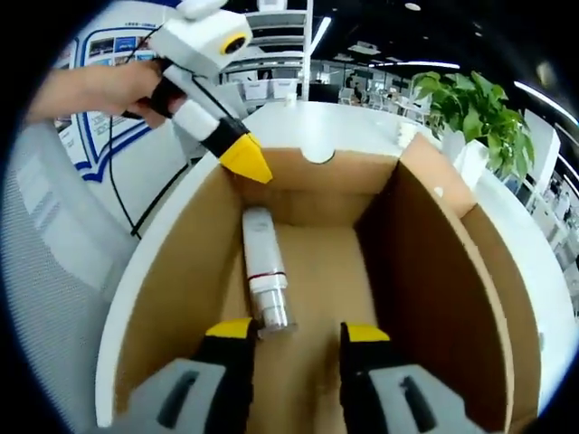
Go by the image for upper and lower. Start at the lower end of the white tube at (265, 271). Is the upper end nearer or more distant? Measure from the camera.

More distant

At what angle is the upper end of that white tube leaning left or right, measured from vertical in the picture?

8 degrees left

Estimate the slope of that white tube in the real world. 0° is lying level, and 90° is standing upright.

1 degree

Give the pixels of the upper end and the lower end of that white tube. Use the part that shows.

(257, 207) and (275, 333)

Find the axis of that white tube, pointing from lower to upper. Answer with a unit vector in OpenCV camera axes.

(-0.19, -0.63, 0.75)

